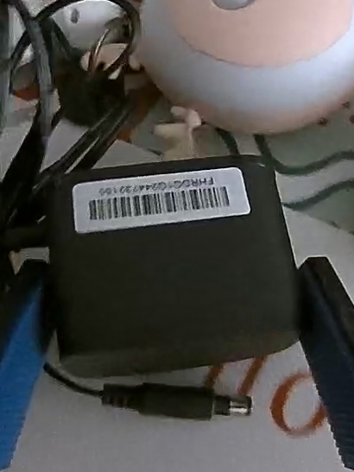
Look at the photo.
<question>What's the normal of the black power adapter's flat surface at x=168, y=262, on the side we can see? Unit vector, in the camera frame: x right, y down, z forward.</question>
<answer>(0.02, -0.33, -0.94)</answer>
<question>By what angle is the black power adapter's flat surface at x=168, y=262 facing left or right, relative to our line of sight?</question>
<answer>0 degrees</answer>
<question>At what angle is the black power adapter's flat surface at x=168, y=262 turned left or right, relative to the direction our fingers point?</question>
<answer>1 degree right</answer>
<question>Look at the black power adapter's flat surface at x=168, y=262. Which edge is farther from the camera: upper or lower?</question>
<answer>upper</answer>
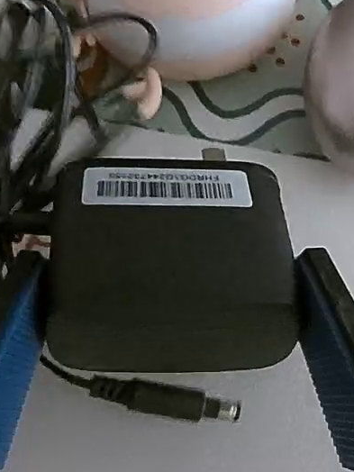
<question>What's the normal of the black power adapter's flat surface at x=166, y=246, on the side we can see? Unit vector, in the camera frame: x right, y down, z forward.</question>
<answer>(0.07, -0.54, -0.84)</answer>
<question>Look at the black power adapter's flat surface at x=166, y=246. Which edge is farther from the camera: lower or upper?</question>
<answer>upper</answer>
